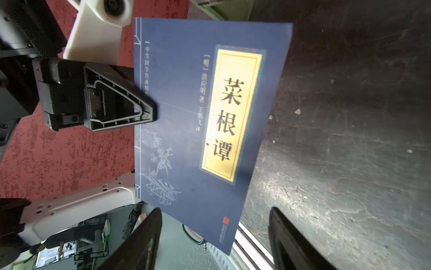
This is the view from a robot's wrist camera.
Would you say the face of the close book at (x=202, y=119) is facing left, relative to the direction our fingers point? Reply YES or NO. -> YES
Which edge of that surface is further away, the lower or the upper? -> Lower
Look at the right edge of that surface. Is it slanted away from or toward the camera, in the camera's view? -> Toward
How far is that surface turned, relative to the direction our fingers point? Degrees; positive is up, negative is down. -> 10
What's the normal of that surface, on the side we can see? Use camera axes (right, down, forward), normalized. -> (-0.42, 0.27, -0.87)
